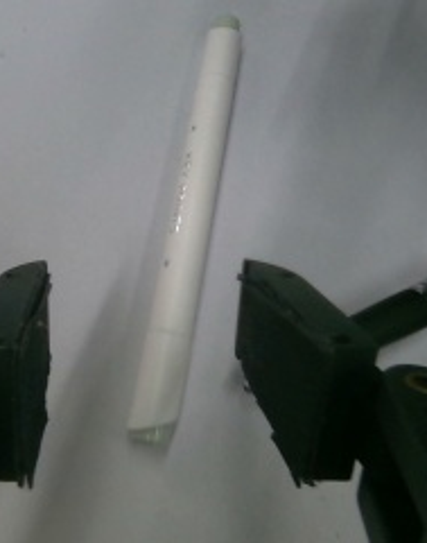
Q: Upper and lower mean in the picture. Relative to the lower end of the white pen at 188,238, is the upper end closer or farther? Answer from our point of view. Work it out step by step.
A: Ends: upper 231,16; lower 148,443
Axis, lower to upper (right, down, forward): [0.15, -0.90, 0.41]
Result: farther
